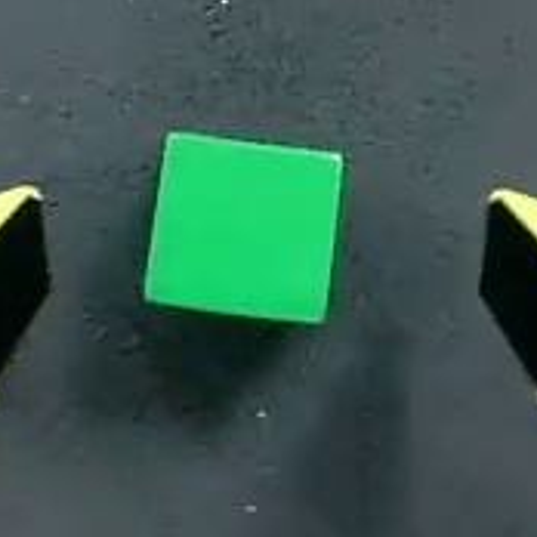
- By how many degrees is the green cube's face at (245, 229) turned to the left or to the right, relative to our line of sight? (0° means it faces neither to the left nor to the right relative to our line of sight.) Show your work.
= Normal (right, down, forward): x=0.06, y=0.05, z=-1.00
Result: 2 degrees to the right
